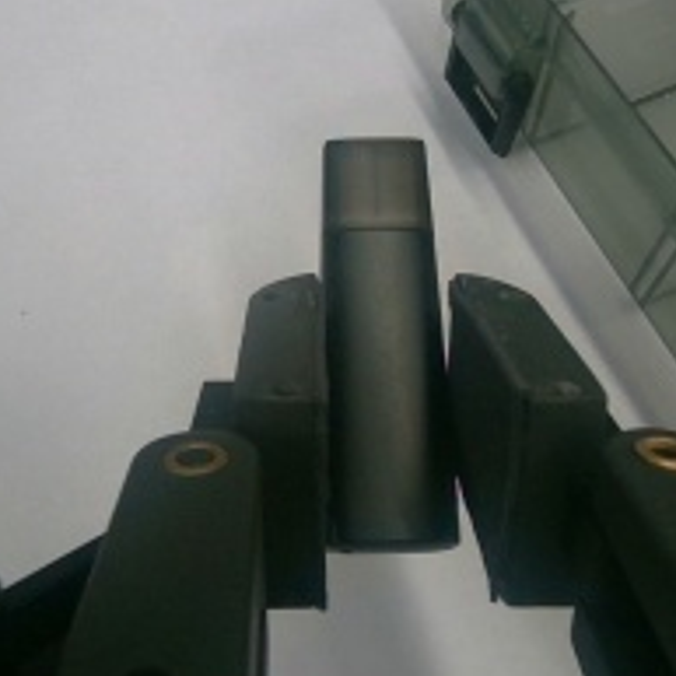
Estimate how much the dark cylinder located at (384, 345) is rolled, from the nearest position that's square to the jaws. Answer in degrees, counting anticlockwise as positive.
2
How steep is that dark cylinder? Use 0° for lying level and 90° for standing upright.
3°
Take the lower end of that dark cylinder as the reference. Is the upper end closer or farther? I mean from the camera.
farther
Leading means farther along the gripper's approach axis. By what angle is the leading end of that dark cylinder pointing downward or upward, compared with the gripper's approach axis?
upward by 46°
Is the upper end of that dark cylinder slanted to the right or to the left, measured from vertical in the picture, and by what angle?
to the left by 3°
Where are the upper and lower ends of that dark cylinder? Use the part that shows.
(372, 138) and (396, 551)
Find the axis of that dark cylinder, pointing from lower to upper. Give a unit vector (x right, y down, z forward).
x=-0.03, y=-0.89, z=0.46
